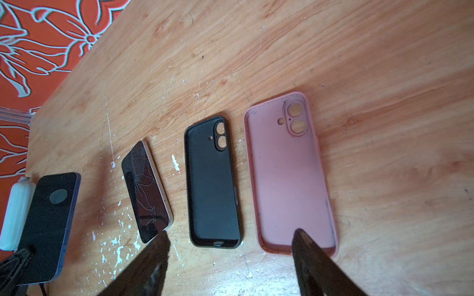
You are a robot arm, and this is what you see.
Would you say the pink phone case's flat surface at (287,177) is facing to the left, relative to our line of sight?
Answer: yes
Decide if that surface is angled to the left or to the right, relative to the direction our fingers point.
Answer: left
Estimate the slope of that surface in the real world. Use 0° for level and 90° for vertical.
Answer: 0°
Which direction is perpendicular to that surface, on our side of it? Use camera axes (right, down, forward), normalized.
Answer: [-0.45, -0.13, -0.88]
